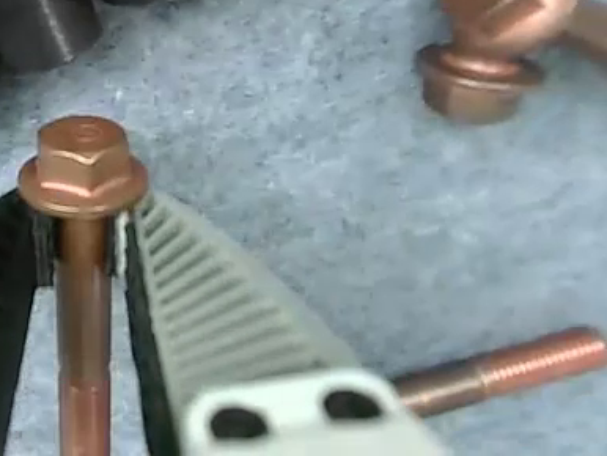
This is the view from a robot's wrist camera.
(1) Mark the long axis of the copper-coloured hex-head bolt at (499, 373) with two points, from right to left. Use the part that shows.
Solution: (605, 342) and (400, 400)
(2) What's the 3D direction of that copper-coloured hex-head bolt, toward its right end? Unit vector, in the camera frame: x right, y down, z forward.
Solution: [0.94, -0.33, 0.01]
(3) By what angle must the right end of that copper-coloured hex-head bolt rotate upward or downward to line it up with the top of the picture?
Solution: Turn it down by 16°.
